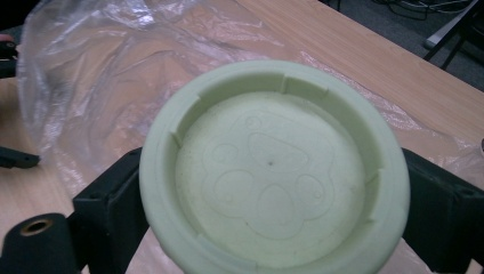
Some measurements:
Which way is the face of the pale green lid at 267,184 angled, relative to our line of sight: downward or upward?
Up.
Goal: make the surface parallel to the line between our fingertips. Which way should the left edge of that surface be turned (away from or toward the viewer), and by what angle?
0°.
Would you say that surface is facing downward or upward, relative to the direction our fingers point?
Up.
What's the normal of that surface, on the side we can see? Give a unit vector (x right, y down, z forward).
[0.01, -0.44, -0.90]
